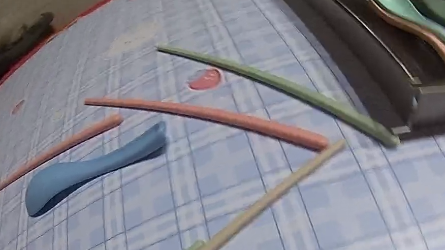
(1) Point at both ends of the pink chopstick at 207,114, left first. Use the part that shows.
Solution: 84,101 and 328,145
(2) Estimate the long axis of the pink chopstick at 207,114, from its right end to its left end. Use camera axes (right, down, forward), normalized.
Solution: [-0.80, -0.20, 0.56]
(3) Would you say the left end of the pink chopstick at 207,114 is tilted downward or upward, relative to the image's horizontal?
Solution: Up
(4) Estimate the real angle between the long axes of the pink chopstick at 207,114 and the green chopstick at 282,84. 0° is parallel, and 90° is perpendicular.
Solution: 13°
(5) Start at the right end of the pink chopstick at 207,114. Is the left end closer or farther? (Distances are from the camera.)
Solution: Farther
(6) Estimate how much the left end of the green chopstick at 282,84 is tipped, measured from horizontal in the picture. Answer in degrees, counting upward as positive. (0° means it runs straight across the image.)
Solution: 22
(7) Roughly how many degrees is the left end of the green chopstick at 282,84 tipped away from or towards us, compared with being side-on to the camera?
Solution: Away by 41°
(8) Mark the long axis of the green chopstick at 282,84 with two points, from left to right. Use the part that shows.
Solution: 156,47 and 398,144
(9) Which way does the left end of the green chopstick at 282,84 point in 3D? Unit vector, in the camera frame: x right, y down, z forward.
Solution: [-0.67, -0.37, 0.64]
